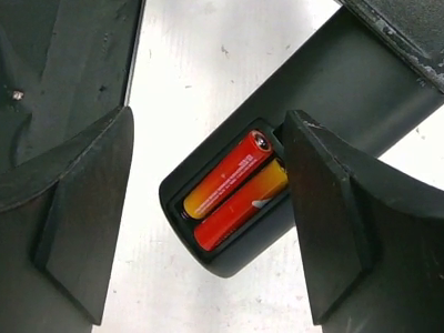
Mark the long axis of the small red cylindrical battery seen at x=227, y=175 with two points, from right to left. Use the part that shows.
x=266, y=137 and x=186, y=214
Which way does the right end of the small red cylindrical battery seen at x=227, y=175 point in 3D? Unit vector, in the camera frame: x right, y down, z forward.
[0.65, -0.63, -0.42]
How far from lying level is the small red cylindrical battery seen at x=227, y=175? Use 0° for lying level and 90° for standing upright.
29°
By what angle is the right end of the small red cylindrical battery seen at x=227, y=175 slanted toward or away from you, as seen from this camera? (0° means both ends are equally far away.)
26° toward
